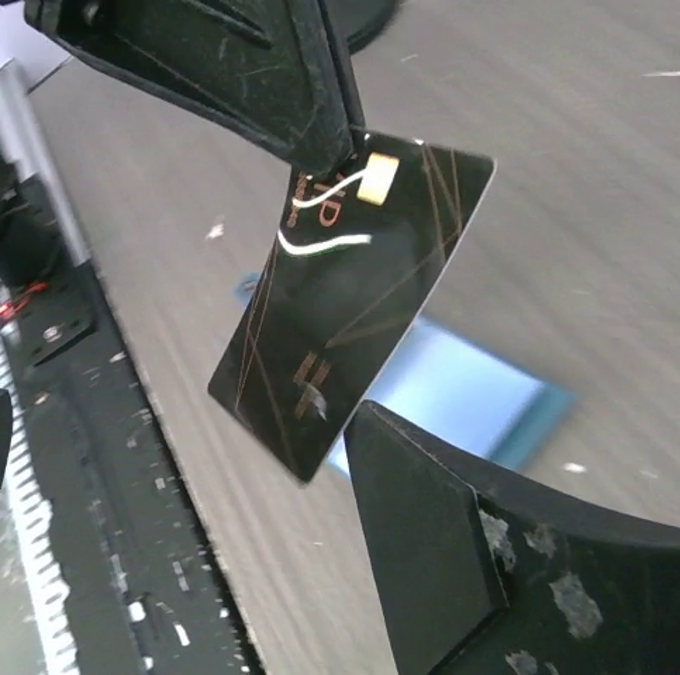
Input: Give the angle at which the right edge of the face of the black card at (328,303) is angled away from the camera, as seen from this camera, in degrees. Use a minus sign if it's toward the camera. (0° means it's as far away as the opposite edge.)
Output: -29
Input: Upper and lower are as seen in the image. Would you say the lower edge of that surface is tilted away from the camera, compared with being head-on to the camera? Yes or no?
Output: no
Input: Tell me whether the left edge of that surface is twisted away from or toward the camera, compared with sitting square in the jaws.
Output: away
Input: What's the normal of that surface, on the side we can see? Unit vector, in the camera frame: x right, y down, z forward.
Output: (-0.46, -0.20, -0.87)
